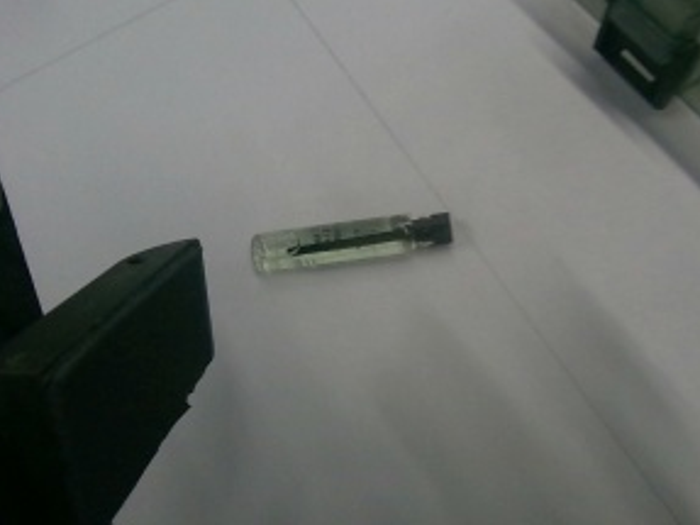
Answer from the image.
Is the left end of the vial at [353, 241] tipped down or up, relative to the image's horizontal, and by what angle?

Down by 8°

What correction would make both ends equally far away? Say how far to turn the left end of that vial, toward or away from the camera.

Turn it toward the camera by 11°

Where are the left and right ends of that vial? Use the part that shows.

[252, 255] and [450, 227]

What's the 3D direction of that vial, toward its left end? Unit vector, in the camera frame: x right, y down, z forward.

x=-0.97, y=0.13, z=0.20

